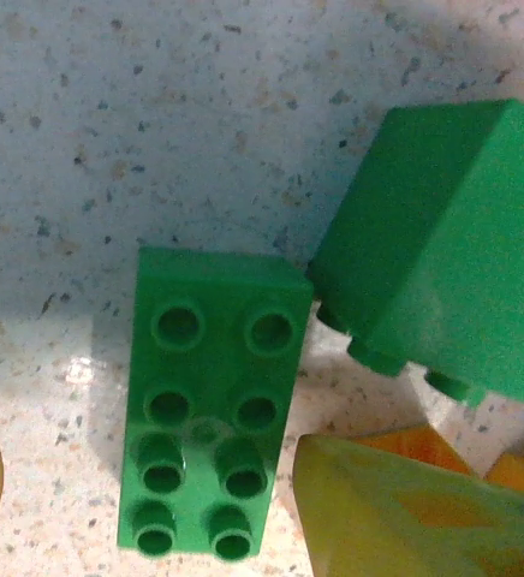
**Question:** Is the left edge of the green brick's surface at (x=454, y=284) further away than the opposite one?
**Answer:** Nope

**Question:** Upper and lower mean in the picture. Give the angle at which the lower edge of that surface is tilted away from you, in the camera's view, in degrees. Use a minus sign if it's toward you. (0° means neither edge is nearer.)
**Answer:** 21

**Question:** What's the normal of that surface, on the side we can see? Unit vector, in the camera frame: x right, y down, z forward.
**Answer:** (0.20, 0.32, -0.92)

